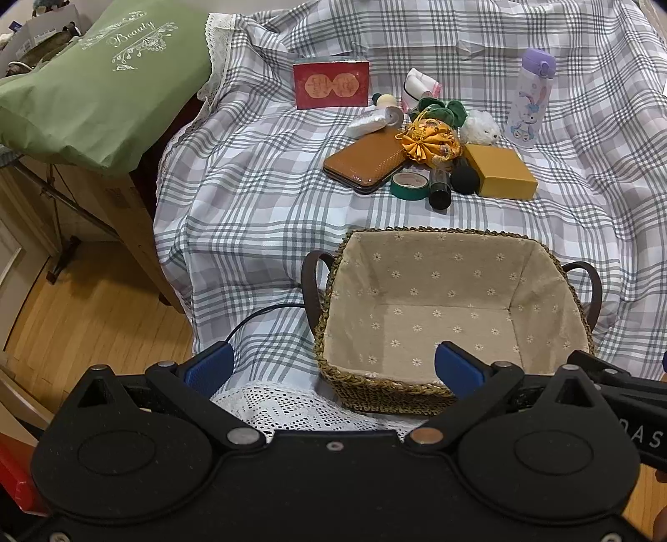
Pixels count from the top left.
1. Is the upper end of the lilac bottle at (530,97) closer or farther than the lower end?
closer
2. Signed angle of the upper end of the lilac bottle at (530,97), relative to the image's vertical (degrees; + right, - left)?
14
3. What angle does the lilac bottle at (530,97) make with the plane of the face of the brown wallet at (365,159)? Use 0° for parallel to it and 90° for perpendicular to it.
87°
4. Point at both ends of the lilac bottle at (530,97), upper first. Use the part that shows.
(541,49) and (517,146)
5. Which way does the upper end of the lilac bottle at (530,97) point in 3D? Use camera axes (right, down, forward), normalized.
[-0.08, -0.59, -0.81]
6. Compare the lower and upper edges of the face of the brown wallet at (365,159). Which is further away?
the upper edge
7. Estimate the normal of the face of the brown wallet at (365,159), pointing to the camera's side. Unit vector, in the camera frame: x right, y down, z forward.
[-0.05, -0.56, -0.83]
